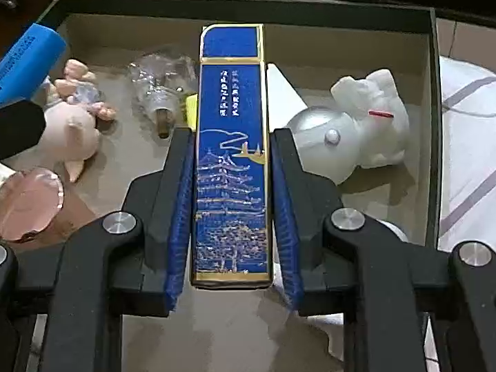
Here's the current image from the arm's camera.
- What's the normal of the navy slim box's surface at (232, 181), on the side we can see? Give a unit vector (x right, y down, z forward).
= [0.03, -0.34, -0.94]
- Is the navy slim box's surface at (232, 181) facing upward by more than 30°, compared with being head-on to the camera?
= No.
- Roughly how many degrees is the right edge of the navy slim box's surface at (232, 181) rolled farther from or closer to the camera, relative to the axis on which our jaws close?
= Closer by 1°.
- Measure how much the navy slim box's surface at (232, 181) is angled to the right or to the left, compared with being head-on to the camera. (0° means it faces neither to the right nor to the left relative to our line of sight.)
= 0°.
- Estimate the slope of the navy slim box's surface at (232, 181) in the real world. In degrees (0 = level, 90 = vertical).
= 13°.
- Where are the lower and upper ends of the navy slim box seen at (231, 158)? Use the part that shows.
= (229, 289) and (234, 25)
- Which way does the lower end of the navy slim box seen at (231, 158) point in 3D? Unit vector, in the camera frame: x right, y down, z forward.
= [0.00, 0.94, -0.33]
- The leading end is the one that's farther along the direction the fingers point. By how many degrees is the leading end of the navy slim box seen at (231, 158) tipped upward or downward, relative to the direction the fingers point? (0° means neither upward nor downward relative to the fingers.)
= Up by 36°.
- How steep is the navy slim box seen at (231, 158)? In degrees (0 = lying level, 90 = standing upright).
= 9°.
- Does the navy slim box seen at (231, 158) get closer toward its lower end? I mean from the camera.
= Yes.
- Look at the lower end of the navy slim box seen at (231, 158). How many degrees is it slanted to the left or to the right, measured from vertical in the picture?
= Left by 1°.
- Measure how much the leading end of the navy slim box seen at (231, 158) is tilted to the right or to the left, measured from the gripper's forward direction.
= Right by 1°.
